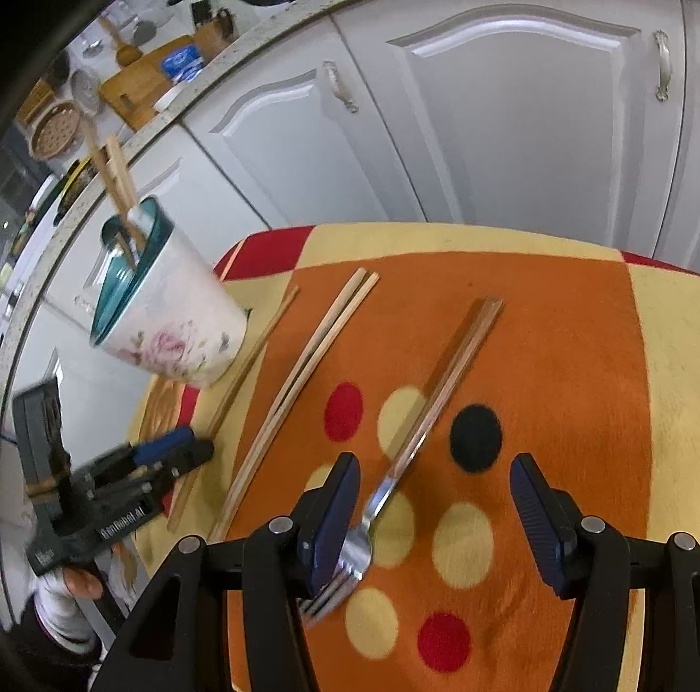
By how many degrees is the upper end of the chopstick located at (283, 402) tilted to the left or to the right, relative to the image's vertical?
30 degrees to the right
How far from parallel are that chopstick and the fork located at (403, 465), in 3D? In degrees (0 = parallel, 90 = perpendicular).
1 degree
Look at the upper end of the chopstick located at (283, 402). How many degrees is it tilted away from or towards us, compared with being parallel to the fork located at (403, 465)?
1 degree away from us
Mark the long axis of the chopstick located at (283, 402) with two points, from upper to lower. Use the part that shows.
(370, 269) and (214, 542)
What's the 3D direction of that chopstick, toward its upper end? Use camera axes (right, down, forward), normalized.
[0.52, -0.83, 0.20]
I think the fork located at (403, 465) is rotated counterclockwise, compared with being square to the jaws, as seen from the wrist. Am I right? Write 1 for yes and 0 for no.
0
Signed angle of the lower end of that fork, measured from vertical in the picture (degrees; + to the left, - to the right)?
28
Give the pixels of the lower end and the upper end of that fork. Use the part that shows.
(311, 629) and (492, 296)
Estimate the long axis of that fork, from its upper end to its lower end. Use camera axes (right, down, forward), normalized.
[-0.52, 0.84, -0.19]
